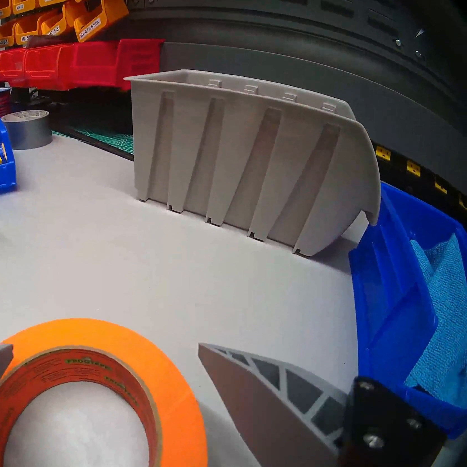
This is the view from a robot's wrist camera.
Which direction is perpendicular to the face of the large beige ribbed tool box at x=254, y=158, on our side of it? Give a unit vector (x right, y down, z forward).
x=-0.31, y=0.54, z=-0.78
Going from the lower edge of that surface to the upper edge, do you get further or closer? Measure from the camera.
Closer
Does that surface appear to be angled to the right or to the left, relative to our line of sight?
Left
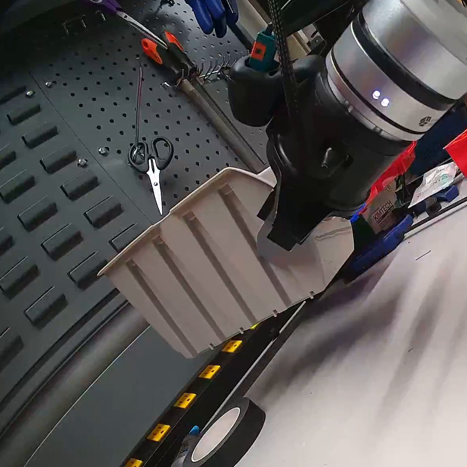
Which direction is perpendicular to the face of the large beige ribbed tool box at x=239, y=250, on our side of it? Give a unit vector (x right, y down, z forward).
x=-0.41, y=0.34, z=-0.85
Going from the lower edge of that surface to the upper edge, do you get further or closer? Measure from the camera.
Closer
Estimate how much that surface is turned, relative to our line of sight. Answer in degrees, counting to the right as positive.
-25
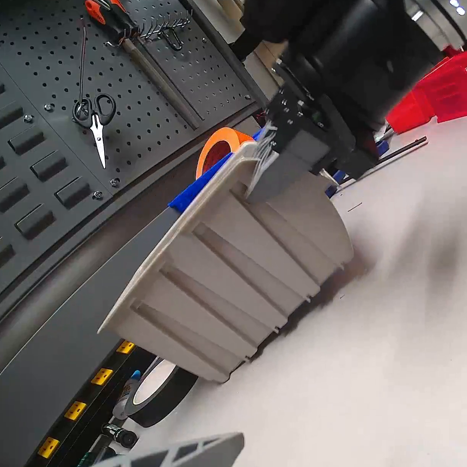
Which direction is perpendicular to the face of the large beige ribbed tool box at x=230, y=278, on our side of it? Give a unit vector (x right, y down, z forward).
x=0.07, y=0.39, z=-0.92
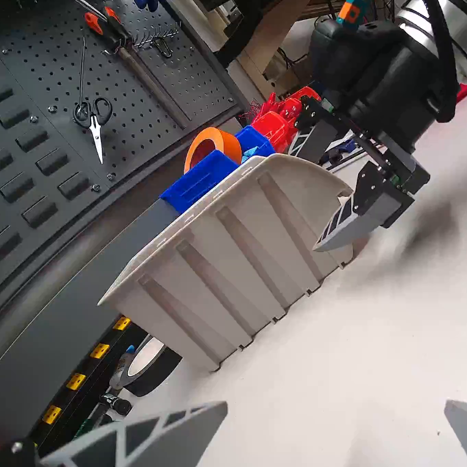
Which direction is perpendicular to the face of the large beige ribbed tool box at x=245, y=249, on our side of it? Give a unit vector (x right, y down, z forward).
x=0.08, y=0.30, z=-0.95
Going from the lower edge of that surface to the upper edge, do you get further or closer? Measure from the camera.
Closer
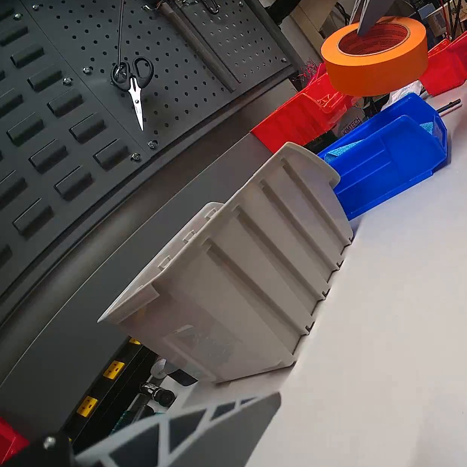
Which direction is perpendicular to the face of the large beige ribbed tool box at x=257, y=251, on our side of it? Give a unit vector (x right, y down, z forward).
x=0.60, y=-0.29, z=-0.75
